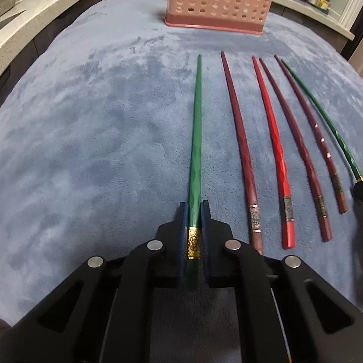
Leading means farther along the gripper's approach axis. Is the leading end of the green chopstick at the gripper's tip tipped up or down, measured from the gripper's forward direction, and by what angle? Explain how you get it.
Ends: upper (x=199, y=54); lower (x=191, y=289)
Axis, lower to upper (right, down, forward): [0.06, -0.90, 0.43]
Fingers: [0.05, -0.38, 0.92]
Result: 42° up
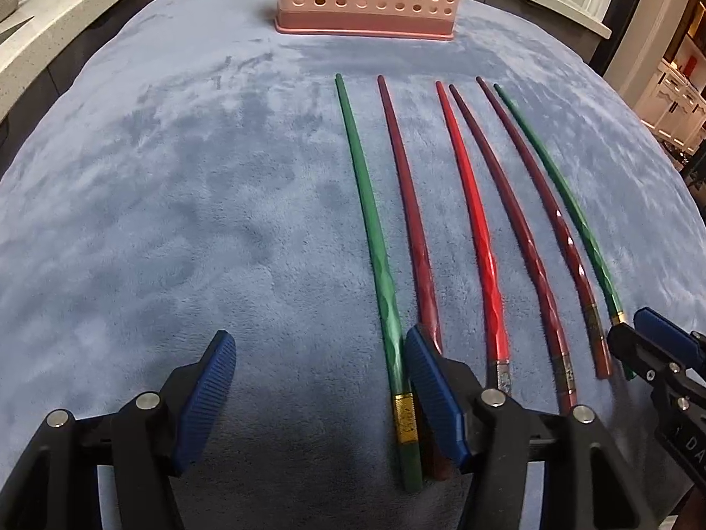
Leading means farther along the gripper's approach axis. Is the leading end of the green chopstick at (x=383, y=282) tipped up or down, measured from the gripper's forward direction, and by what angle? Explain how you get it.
Ends: upper (x=337, y=74); lower (x=412, y=492)
Axis, lower to upper (right, down, forward): [-0.13, -0.89, 0.44]
Fingers: [-0.11, -0.32, 0.94]
Result: 44° up
